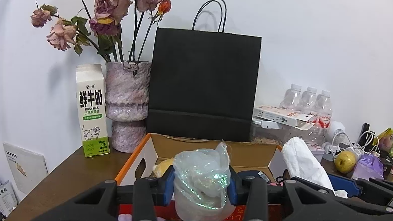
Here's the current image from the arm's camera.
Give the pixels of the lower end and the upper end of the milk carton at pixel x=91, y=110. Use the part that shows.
x=96, y=155 and x=91, y=64

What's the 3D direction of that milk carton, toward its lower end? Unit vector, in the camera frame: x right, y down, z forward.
x=-0.07, y=0.98, z=0.20

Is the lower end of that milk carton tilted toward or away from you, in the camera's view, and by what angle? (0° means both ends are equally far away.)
12 degrees away

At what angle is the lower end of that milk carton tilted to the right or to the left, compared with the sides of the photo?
3 degrees right

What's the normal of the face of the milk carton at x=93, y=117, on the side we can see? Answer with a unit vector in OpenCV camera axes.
x=0.60, y=0.23, z=-0.77

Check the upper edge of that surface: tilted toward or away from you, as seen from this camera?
toward

